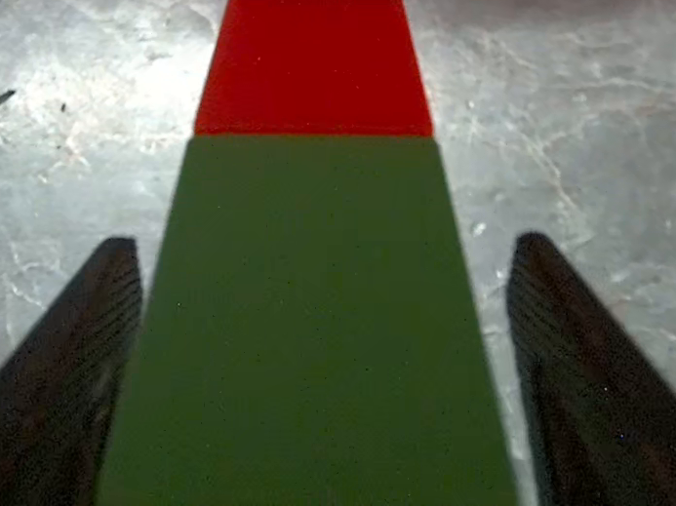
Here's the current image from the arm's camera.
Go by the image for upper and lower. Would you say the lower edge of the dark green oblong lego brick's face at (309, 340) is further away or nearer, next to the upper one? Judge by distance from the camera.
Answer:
Nearer
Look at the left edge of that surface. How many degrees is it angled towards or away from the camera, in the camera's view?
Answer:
Towards by 1°
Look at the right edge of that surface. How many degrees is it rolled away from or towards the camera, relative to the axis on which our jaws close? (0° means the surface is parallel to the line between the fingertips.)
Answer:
Away by 1°
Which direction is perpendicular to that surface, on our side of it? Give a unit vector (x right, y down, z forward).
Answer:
[0.04, -0.59, -0.81]
